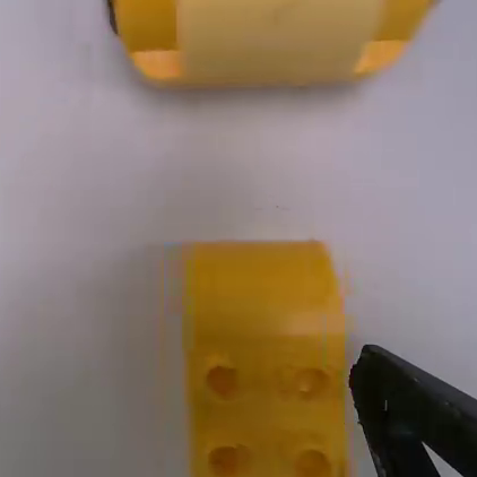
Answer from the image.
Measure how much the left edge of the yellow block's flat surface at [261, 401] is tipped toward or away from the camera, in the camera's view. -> 8 degrees toward the camera
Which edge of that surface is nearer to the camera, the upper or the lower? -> the upper edge
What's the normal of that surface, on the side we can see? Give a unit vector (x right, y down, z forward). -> [0.09, 0.12, -0.99]
